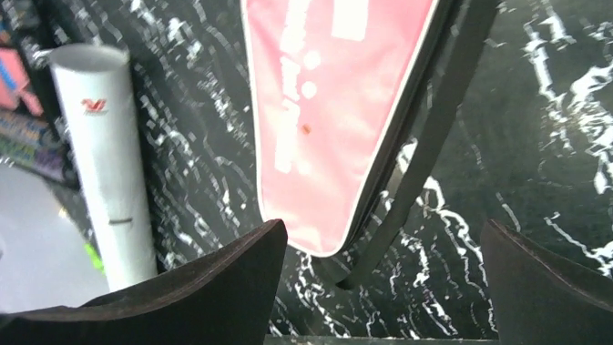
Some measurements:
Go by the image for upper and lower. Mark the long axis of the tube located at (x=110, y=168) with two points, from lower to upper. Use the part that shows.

(x=134, y=285) and (x=84, y=44)

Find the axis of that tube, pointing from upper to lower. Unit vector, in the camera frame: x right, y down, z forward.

[-0.12, 0.79, 0.60]

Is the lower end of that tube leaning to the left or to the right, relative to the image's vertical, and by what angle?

Right by 12 degrees

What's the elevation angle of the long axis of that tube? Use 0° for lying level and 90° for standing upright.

0 degrees

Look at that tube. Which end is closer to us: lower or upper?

Upper

